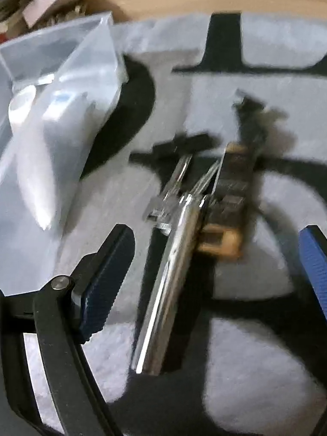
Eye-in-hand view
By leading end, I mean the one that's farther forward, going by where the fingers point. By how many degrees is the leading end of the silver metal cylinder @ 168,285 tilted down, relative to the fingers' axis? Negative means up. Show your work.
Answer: Ends: upper 195,193; lower 143,375
Axis, lower to upper (right, down, forward): (0.31, -0.90, 0.31)
Fingers: (0.18, -0.45, 0.87)
Result: -42
